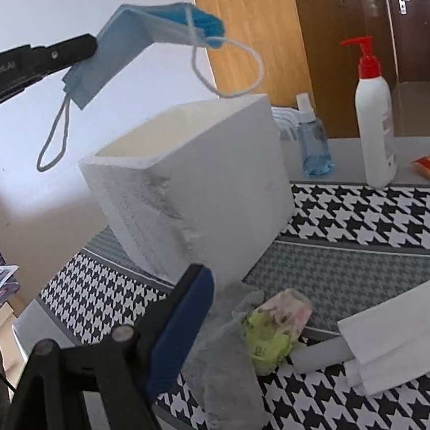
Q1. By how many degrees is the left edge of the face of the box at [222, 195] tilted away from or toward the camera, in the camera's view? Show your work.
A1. Normal (right, down, forward): [0.70, 0.14, -0.70]
Result: toward by 46°

